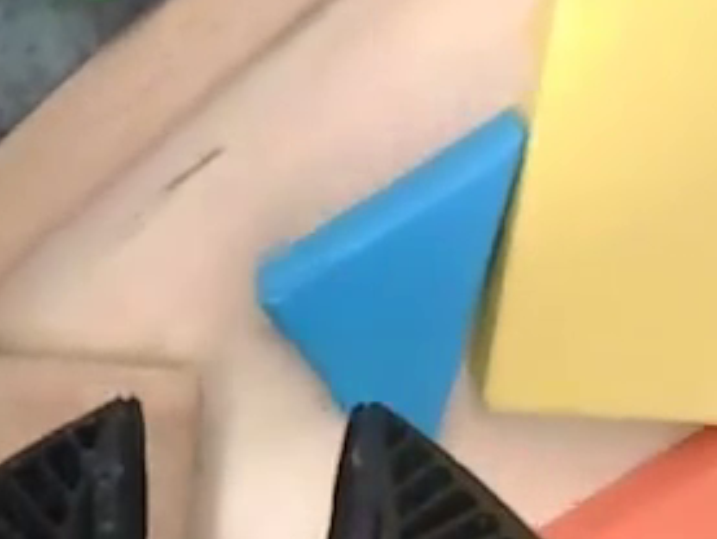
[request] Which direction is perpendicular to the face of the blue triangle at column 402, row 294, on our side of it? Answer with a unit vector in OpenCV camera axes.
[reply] [0.12, 0.47, -0.87]
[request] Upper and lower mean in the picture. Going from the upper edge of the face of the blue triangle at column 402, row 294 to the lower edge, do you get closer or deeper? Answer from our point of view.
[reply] Deeper.
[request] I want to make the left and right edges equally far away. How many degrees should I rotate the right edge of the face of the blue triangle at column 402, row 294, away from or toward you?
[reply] Turn it 10° toward me.
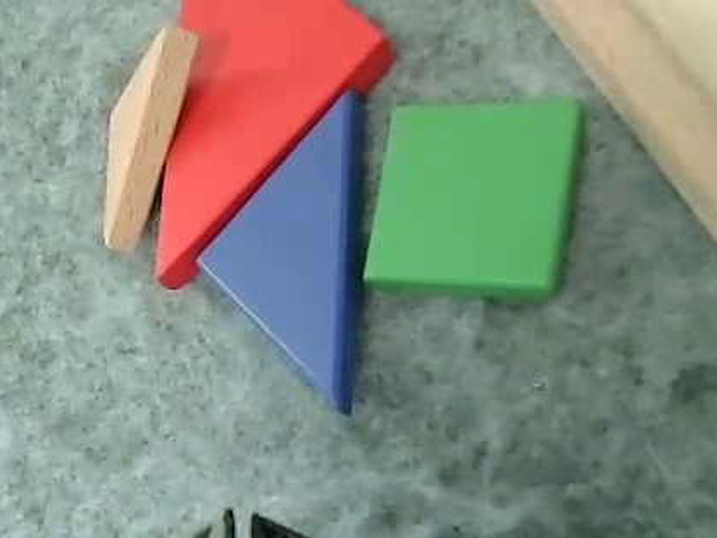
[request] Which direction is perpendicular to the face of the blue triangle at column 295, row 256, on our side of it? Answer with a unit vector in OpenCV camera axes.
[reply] [-0.30, -0.35, -0.89]
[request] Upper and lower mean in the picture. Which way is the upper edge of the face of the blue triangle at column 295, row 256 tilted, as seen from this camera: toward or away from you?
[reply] Away from me.
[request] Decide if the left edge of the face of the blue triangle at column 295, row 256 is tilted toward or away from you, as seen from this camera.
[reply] Away from me.
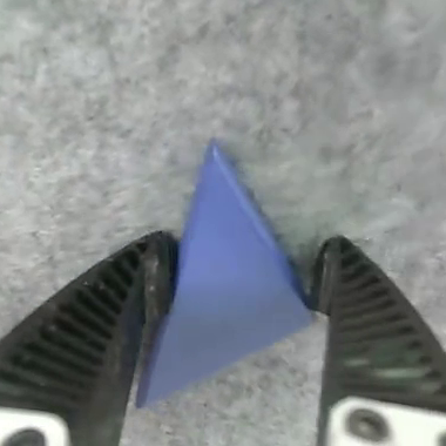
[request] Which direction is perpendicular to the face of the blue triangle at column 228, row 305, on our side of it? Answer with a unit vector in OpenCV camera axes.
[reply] [0.01, 0.44, -0.90]
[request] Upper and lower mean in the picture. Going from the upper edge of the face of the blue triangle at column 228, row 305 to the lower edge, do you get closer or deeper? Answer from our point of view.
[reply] Deeper.
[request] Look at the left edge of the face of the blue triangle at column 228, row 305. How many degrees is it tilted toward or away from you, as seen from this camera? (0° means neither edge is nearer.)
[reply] 1° toward me.
